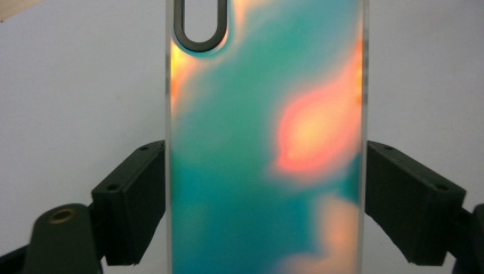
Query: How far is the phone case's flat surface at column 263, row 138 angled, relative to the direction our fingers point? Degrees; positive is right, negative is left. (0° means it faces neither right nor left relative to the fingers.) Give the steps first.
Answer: Normal (right, down, forward): (-0.01, 0.04, -1.00)
Fingers: (0.00, -0.30, 0.95)
Result: 0
